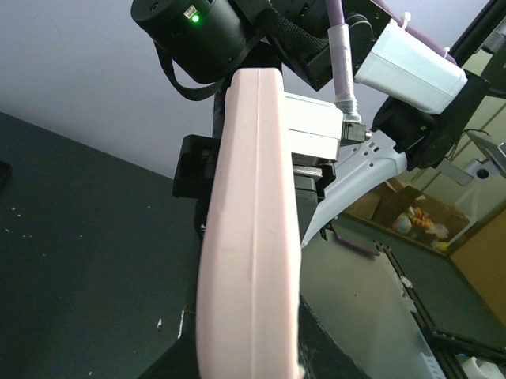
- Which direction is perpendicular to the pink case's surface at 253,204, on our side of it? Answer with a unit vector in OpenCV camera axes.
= x=-0.05, y=-0.61, z=-0.79
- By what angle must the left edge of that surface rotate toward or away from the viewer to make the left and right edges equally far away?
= turn it 3° toward the viewer
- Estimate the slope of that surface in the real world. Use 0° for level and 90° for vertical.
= 37°
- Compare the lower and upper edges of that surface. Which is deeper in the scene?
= the upper edge
